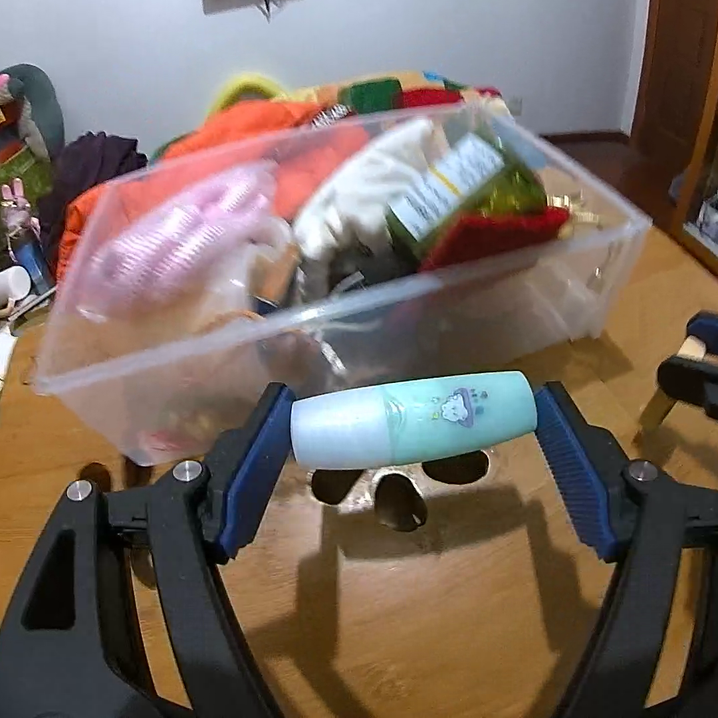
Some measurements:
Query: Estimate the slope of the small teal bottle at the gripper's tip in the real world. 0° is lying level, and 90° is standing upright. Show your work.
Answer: Ends: left <291, 438>; right <534, 400>
Axis, right to left (right, down, forward): x=-0.99, y=0.13, z=0.00
Up: x=-0.10, y=-0.61, z=-0.79
Result: 1°
